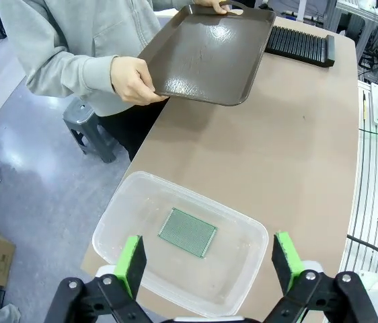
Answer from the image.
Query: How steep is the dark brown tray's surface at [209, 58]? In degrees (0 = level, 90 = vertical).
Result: 7°.
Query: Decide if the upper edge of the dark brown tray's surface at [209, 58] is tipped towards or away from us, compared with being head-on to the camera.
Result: Away from us.
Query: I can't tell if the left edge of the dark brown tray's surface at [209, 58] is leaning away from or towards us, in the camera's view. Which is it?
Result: Away from us.
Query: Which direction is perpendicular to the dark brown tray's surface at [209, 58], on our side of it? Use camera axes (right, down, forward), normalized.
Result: [-0.24, -0.45, -0.86]
